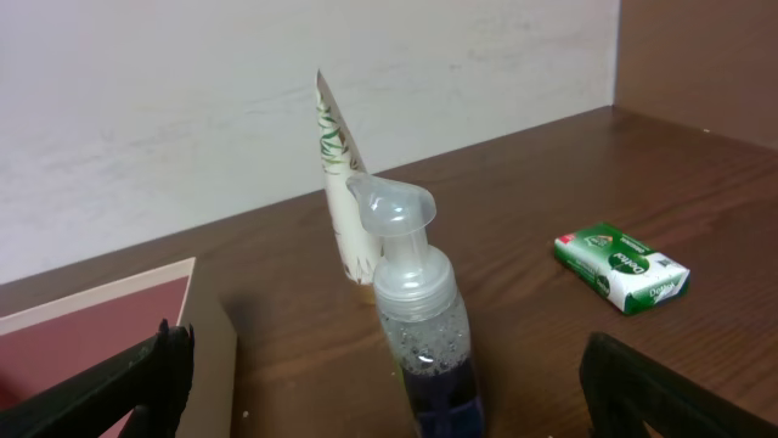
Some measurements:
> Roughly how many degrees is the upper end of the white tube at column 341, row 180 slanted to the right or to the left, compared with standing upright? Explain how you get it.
Ends: upper column 319, row 70; lower column 361, row 284
Axis, lower to upper (right, down, forward): x=-0.14, y=-0.90, z=-0.41
Up: x=-0.20, y=-0.85, z=-0.49
Result: 5° right.
